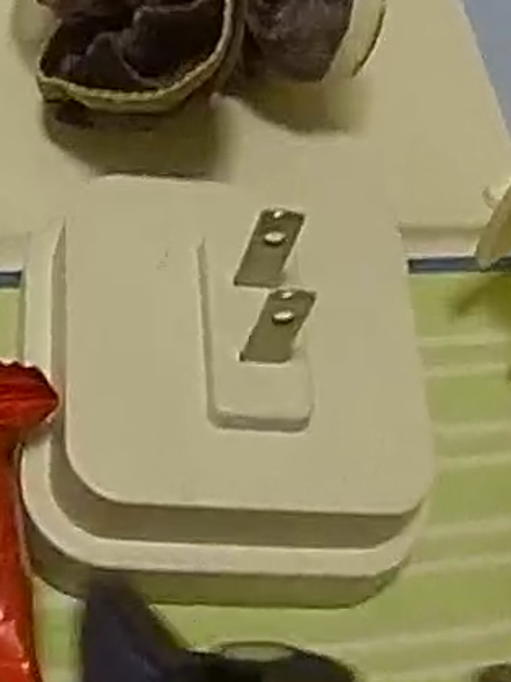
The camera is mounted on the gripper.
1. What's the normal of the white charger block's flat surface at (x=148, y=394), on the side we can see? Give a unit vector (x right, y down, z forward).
(0.26, -0.44, -0.86)
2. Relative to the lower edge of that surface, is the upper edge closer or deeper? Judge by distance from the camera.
Deeper
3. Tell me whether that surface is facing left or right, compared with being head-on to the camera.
Right
